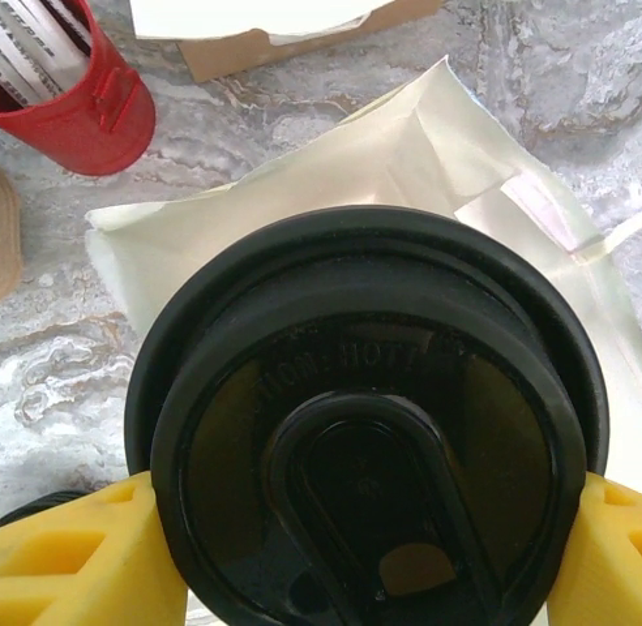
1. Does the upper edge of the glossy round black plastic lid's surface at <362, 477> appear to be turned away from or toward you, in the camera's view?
toward me
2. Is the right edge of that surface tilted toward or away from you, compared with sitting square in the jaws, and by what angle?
1° away from me
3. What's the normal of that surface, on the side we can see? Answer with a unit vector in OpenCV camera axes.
(-0.07, 0.26, -0.96)
